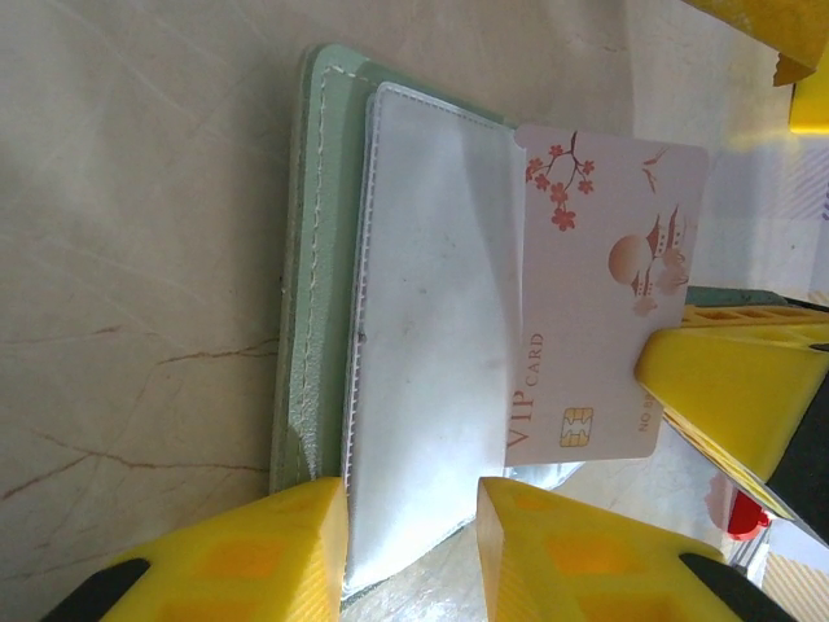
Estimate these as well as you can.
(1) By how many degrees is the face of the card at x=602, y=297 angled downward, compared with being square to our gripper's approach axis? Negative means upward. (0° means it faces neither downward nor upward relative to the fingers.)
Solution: -12
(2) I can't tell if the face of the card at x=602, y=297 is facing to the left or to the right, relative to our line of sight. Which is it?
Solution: right
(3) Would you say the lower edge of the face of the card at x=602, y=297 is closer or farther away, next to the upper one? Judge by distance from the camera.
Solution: farther away
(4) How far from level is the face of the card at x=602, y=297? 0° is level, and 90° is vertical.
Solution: 28°
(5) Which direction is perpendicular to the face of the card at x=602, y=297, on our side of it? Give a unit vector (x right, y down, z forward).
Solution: [0.31, 0.23, -0.92]
